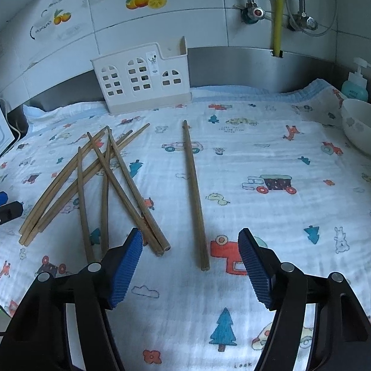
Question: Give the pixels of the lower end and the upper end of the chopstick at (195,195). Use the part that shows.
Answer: (204,270) and (184,120)

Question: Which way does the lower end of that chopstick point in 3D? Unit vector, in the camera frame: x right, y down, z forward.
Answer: x=0.07, y=0.72, z=-0.69

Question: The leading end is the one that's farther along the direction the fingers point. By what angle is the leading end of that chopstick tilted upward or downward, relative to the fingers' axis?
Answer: up by 31°

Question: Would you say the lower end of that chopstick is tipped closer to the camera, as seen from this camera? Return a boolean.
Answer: true

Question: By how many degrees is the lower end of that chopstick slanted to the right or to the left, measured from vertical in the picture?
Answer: right by 8°

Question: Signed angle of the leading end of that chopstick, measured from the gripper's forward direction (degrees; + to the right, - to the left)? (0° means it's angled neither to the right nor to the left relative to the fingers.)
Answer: -5

